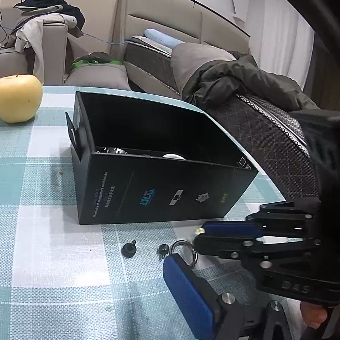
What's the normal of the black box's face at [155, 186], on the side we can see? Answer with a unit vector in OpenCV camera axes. [0.40, 0.65, -0.65]
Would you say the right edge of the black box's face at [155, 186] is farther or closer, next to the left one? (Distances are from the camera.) Farther
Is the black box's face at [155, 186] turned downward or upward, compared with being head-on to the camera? Down
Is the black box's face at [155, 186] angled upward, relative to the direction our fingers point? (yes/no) No
